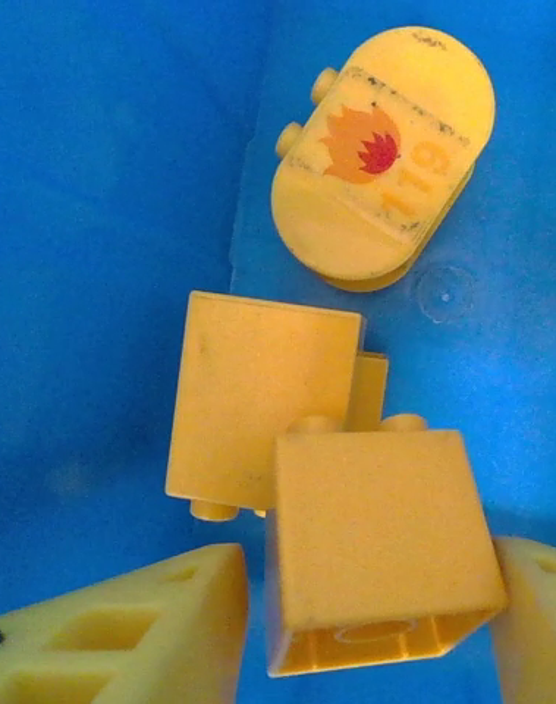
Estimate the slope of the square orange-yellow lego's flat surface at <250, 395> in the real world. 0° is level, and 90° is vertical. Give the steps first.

Normal (right, down, forward): (-0.09, -0.03, -1.00)
Up: (-0.19, 0.02, -0.98)
Result: 7°.

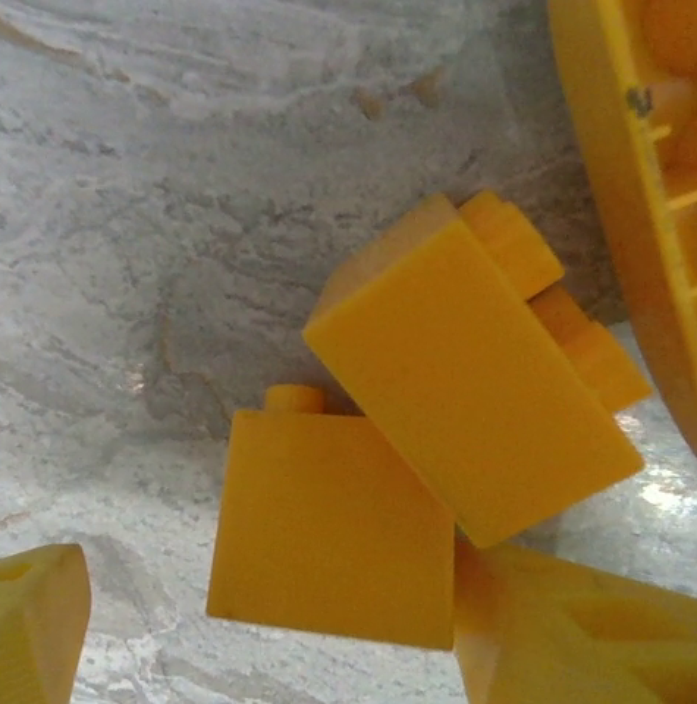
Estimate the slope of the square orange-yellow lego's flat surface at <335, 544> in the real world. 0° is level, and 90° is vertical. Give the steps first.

Normal (right, down, forward): (-0.12, -0.23, -0.97)
Up: (-0.08, 0.35, -0.93)
Result: 34°.

